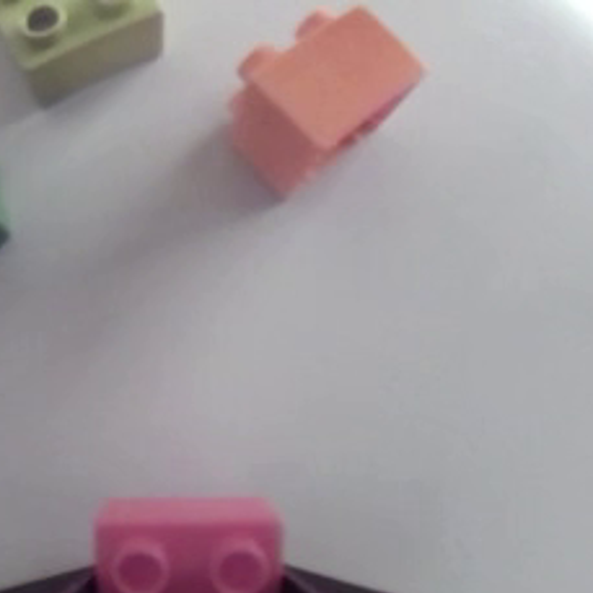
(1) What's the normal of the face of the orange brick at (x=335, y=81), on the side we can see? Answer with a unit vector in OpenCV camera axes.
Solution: [0.24, -0.14, -0.96]
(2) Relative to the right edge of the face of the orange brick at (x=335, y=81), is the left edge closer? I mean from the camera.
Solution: Yes
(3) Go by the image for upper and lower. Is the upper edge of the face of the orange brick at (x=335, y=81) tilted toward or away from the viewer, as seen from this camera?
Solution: Away
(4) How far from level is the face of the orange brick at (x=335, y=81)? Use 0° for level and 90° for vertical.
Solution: 1°
